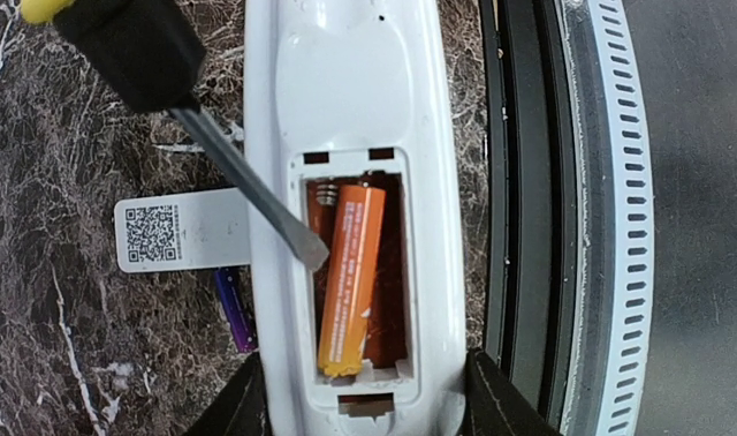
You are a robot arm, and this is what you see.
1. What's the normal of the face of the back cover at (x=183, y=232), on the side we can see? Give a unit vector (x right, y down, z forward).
x=0.12, y=-0.04, z=-0.99
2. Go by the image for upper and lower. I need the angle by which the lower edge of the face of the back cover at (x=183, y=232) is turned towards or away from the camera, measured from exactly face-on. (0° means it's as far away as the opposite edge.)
0 deg
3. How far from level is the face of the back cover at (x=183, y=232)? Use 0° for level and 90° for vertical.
1 deg
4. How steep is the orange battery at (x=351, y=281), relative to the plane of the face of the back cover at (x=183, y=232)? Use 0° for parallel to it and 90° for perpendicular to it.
6 deg
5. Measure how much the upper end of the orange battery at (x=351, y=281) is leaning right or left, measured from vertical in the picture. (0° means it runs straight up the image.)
7 deg right
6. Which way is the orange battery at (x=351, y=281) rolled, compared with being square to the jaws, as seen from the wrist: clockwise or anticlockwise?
clockwise
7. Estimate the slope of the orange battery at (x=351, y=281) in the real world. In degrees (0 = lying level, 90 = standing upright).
6 deg
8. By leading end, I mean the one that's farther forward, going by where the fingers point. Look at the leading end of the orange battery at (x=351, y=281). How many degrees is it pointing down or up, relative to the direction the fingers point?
60 deg up
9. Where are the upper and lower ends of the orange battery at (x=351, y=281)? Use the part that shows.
(x=363, y=184) and (x=339, y=378)
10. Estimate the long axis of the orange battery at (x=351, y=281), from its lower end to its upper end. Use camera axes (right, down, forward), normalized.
x=0.12, y=-0.99, z=-0.04
